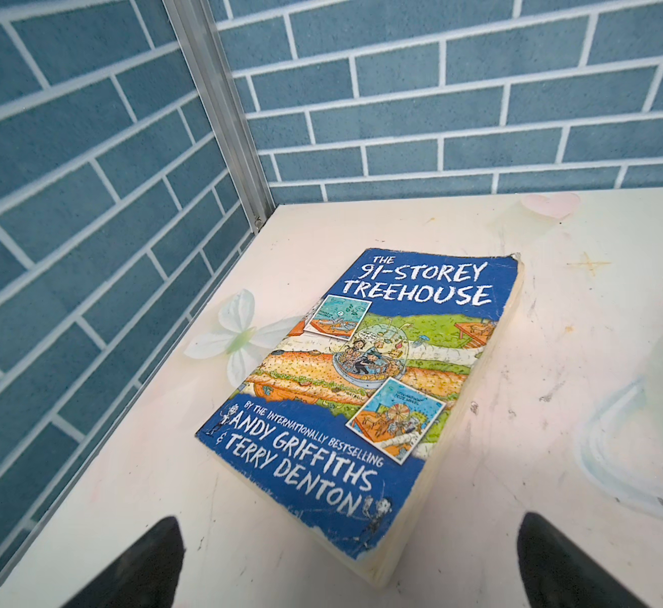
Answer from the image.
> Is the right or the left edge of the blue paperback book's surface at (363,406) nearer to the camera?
The right edge
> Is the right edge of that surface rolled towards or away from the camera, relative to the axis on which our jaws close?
Towards the camera
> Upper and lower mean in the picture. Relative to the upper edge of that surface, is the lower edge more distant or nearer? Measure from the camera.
Nearer
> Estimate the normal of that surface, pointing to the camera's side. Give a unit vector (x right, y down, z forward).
(-0.29, -0.76, -0.58)
